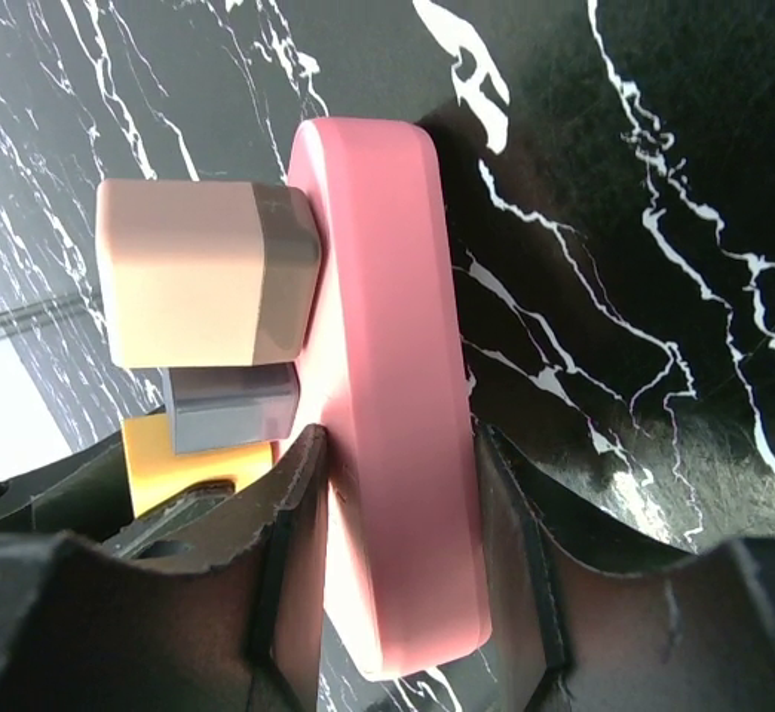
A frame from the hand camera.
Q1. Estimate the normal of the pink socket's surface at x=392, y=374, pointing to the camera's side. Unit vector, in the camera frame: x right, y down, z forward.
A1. [0.20, -0.02, -0.98]

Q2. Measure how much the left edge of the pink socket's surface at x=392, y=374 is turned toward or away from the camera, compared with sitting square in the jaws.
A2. toward by 14°

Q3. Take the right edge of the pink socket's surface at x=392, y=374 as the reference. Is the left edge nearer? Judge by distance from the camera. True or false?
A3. true

